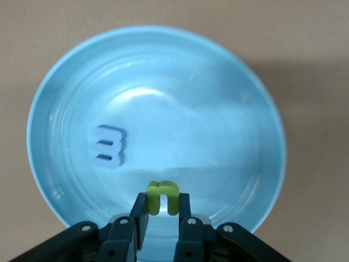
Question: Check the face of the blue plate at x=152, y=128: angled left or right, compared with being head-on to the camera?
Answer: Left

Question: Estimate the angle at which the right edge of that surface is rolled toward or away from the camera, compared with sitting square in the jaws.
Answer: 5 degrees toward

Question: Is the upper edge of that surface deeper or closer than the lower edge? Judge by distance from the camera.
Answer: Closer

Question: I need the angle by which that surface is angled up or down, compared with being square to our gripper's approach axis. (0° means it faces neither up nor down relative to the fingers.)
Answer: 13 degrees down

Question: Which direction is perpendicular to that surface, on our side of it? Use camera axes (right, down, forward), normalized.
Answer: [-0.09, 0.31, -0.95]

